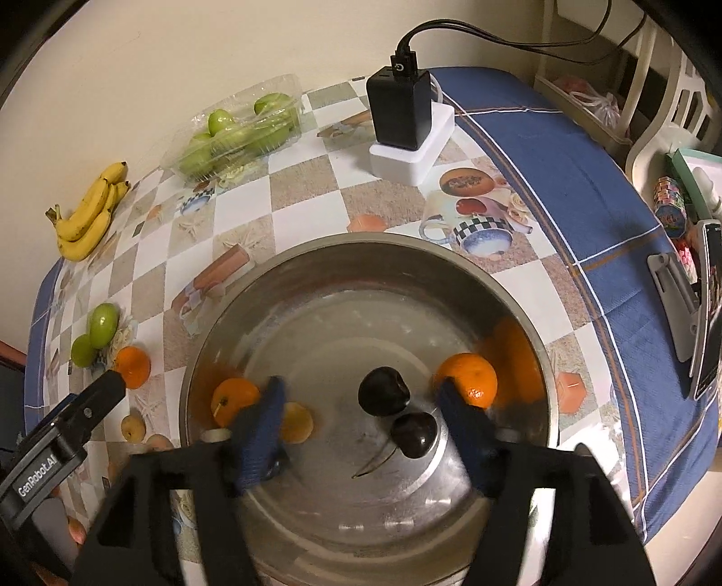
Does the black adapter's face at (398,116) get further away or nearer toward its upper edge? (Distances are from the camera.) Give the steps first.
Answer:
Normal (right, down, forward): [-0.41, 0.87, -0.28]
Result: Nearer
